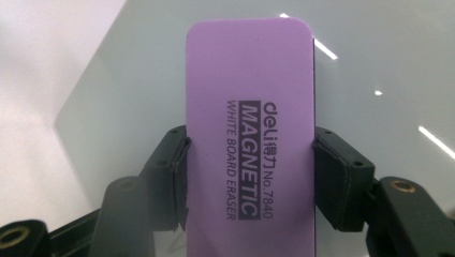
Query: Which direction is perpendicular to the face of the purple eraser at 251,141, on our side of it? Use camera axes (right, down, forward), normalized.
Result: (-0.10, -0.01, -0.99)
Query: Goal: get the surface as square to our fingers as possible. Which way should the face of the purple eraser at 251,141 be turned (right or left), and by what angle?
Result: Turn it right by 7°
